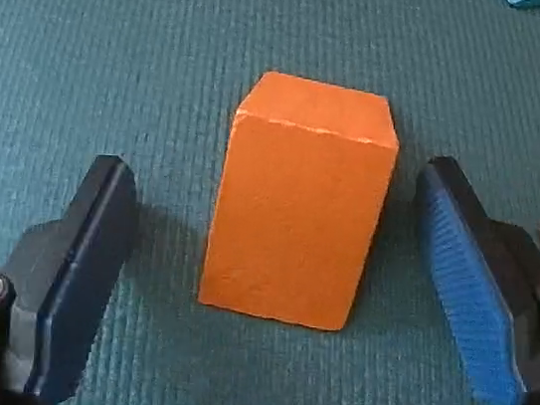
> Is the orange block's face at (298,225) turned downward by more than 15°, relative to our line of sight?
yes
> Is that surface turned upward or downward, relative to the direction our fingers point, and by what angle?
9° upward
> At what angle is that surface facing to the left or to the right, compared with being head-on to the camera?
5° to the left
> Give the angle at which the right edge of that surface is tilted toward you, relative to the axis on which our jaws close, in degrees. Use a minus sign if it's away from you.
7
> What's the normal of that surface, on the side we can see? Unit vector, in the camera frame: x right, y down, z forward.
x=-0.13, y=0.41, z=-0.90
